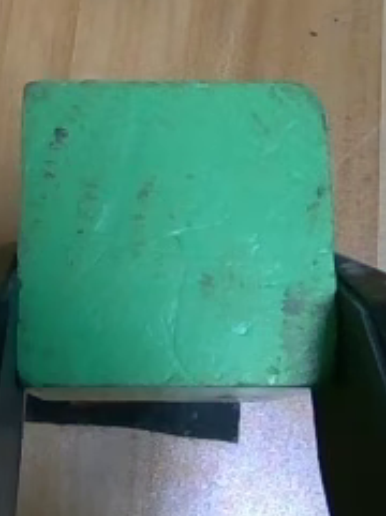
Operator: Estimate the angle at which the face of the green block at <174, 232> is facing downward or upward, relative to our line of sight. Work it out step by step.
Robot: Normal (right, down, forward): (0.10, -0.22, -0.97)
Result: Up by 14 degrees
